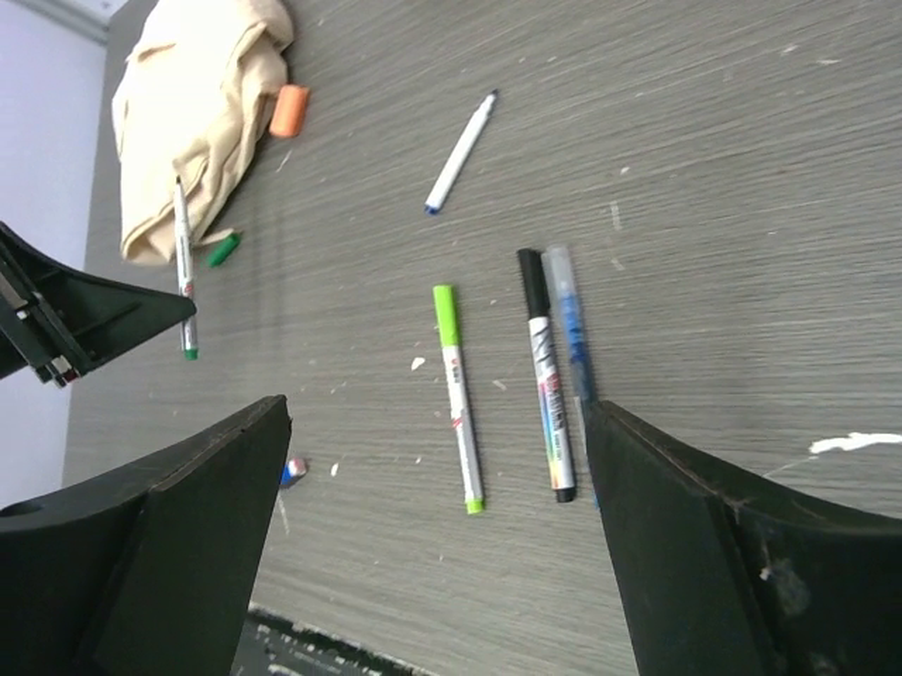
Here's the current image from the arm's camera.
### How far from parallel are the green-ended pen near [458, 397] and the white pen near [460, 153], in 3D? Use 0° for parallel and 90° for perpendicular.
46°

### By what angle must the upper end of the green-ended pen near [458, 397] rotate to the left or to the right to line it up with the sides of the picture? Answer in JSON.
{"turn": "right", "degrees": 9}

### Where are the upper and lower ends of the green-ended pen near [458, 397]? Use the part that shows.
[440, 285] and [477, 513]

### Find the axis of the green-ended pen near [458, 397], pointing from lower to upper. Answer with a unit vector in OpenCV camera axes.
[-0.15, -0.96, 0.22]

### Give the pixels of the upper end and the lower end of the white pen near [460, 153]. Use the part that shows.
[496, 88] and [427, 213]

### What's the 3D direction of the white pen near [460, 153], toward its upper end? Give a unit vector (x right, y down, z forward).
[0.49, -0.84, -0.21]

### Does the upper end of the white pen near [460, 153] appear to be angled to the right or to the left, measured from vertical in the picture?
right

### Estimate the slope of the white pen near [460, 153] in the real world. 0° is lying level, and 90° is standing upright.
1°

